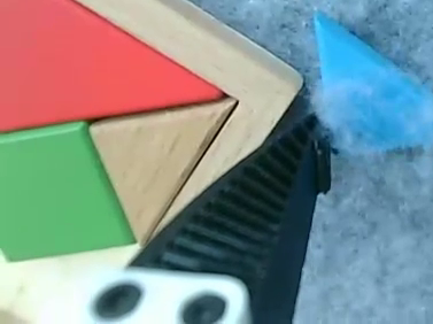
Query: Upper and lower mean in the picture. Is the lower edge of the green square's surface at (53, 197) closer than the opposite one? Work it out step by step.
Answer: Normal (right, down, forward): x=-0.30, y=0.52, z=-0.80
Result: No
